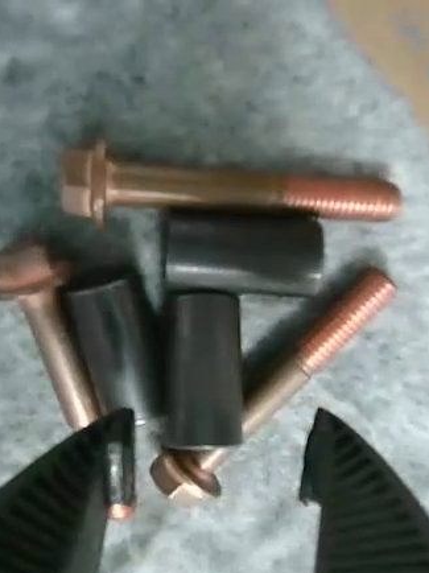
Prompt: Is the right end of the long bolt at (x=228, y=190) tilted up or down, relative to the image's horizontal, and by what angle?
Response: 4 degrees down.

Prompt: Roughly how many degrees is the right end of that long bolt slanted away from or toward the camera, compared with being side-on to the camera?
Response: 13 degrees away.

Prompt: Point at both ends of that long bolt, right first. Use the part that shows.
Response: (x=402, y=200) and (x=61, y=178)

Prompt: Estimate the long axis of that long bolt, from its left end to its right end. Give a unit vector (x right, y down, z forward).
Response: [0.98, 0.04, 0.19]

